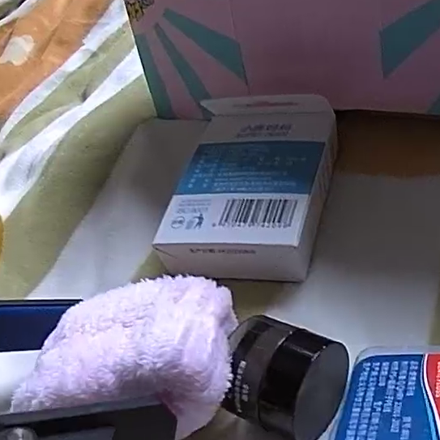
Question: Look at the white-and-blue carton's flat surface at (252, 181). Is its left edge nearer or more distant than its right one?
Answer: More distant

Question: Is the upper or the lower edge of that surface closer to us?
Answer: The lower edge

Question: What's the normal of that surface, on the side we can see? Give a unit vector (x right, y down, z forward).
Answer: (-0.33, -0.64, -0.69)

